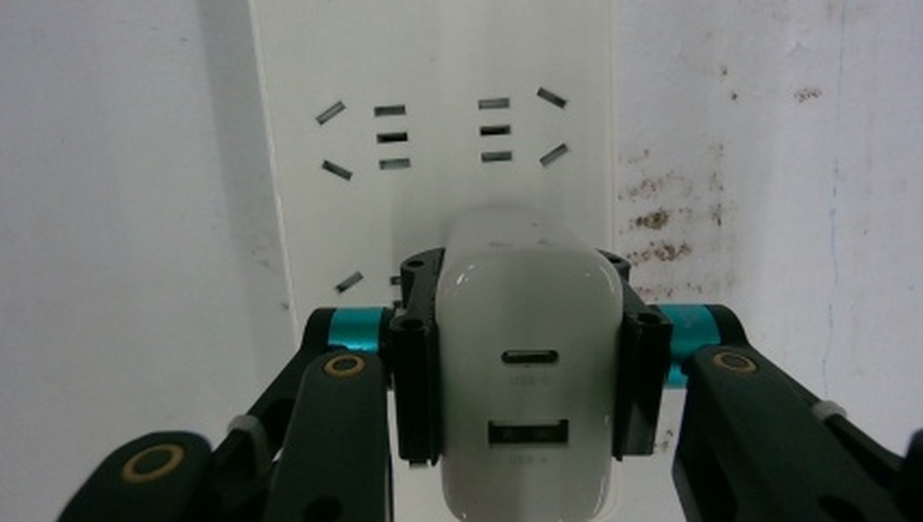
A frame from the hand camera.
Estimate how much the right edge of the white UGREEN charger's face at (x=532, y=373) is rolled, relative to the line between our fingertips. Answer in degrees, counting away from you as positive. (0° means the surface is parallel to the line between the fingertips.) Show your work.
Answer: Normal (right, down, forward): [0.01, 0.17, -0.99]
Line between the fingertips: [1.00, 0.01, 0.01]
Result: 0
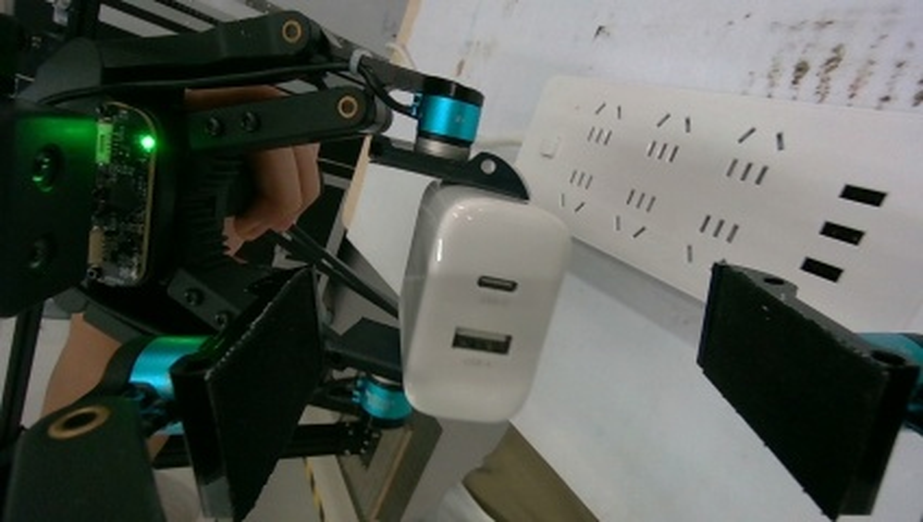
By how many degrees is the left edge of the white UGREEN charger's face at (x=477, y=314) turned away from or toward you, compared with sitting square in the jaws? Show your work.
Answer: Normal (right, down, forward): [0.03, 0.27, -0.96]
Line between the fingertips: [1.00, 0.01, 0.01]
Result: Toward me by 2 deg
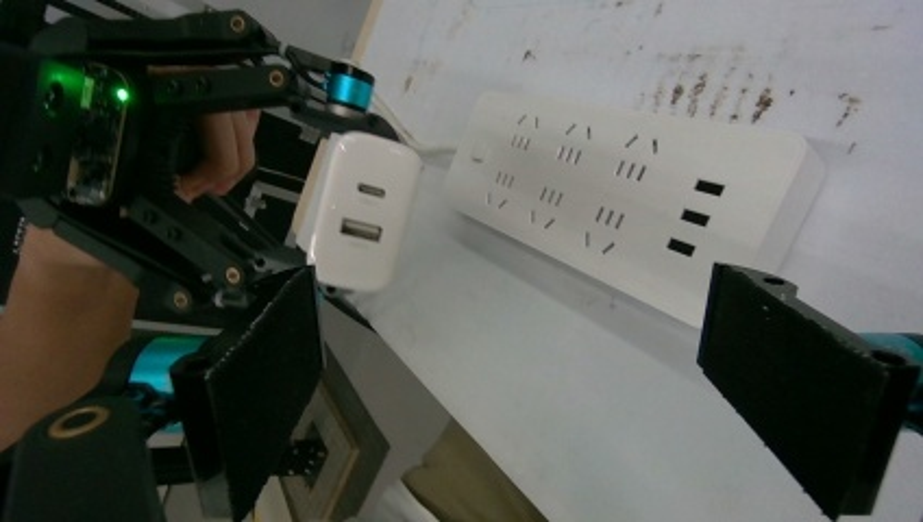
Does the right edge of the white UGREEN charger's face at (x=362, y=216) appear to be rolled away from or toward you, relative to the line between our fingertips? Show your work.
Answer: Normal (right, down, forward): [0.16, 0.21, -0.96]
Line between the fingertips: [1.00, 0.01, 0.01]
Result: Away from me
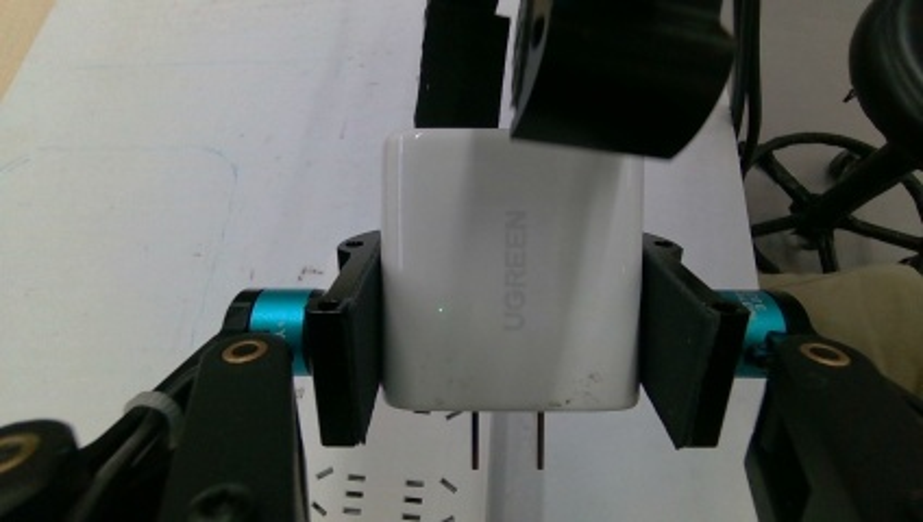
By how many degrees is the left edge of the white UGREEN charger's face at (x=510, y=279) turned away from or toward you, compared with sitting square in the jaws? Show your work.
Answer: Normal (right, down, forward): [-0.02, 0.06, -1.00]
Line between the fingertips: [1.00, 0.00, 0.00]
Result: Away from me by 1 deg
